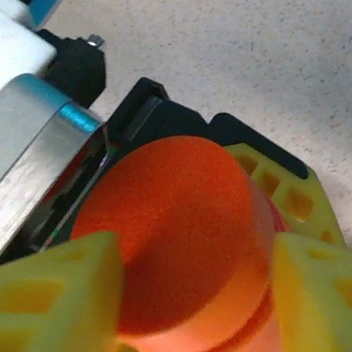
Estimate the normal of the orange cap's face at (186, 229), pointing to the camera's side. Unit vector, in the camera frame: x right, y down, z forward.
(-0.40, -0.49, -0.77)
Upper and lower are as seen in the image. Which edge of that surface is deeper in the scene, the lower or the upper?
Upper.
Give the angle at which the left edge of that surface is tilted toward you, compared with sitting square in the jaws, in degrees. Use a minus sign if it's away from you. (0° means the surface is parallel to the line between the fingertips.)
-22
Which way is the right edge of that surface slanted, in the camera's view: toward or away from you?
Toward.
